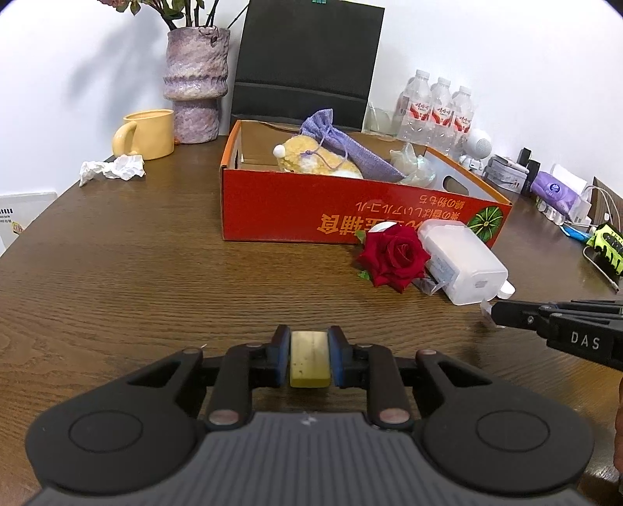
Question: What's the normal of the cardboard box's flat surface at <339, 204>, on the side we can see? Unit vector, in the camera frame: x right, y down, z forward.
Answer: x=0.16, y=0.64, z=-0.76

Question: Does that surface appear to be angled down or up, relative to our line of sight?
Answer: down

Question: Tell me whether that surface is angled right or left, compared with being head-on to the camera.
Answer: right

